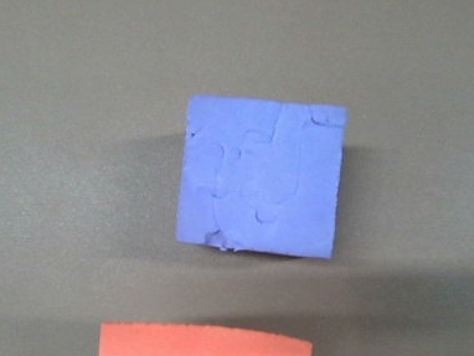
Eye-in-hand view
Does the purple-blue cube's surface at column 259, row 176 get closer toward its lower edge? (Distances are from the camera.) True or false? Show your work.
Normal (right, down, forward): (-0.02, -0.14, -0.99)
Result: True
